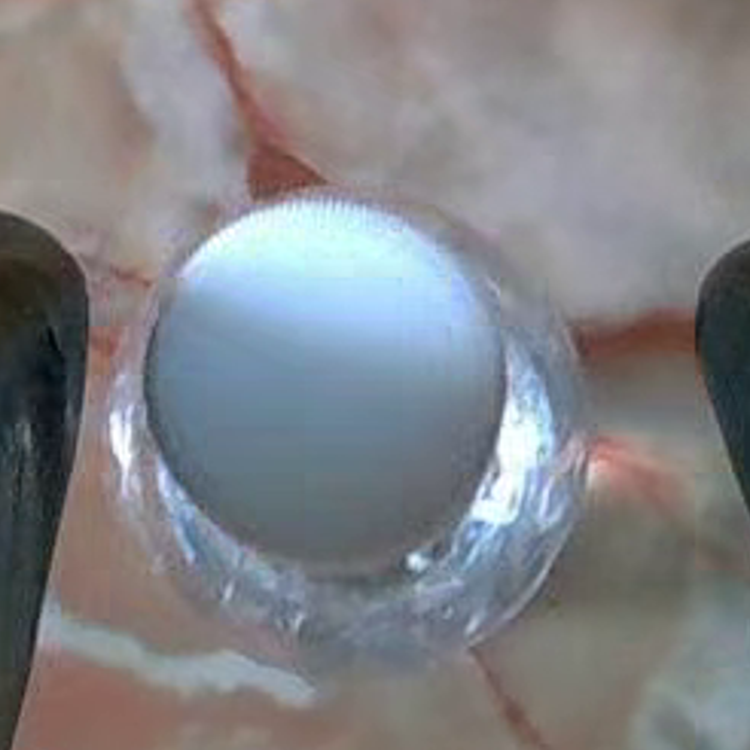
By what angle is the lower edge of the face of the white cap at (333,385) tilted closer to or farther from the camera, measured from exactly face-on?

4 degrees closer

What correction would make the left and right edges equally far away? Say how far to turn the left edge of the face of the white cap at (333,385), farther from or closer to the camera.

turn it 7 degrees closer to the camera

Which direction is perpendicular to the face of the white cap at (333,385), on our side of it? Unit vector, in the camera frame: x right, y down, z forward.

[-0.08, -0.08, -0.99]

